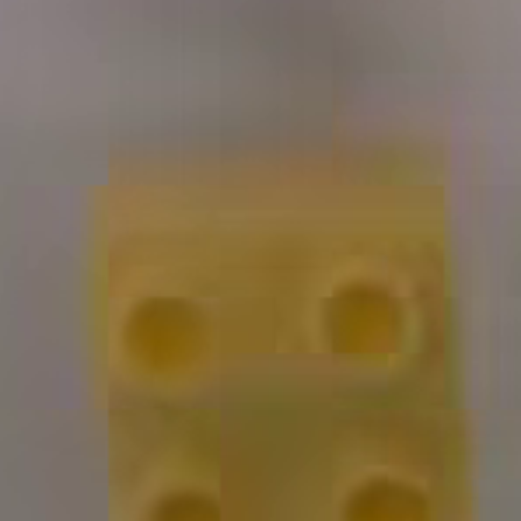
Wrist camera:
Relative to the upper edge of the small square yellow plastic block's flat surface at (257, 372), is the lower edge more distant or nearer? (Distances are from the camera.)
more distant
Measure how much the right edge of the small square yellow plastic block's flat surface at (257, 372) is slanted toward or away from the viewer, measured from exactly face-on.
toward the viewer by 2°
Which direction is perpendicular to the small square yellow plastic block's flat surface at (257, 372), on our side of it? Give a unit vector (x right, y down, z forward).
[-0.02, 0.25, -0.97]
